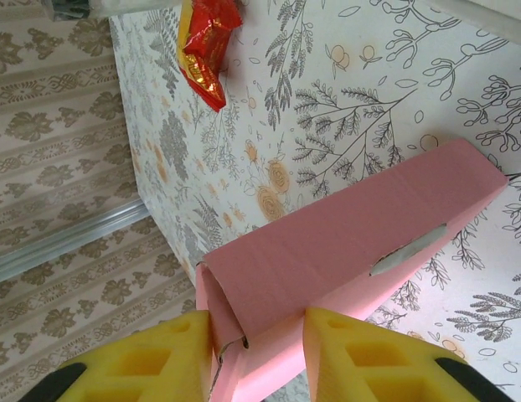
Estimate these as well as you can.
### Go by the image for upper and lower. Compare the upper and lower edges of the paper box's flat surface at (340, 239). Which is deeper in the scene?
The upper edge.

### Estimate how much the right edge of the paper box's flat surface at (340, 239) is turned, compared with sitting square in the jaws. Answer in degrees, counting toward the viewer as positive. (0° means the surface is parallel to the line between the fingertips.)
-9

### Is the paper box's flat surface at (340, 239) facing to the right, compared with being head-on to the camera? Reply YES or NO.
YES

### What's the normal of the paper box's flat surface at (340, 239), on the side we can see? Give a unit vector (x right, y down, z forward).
[0.17, -0.57, -0.80]

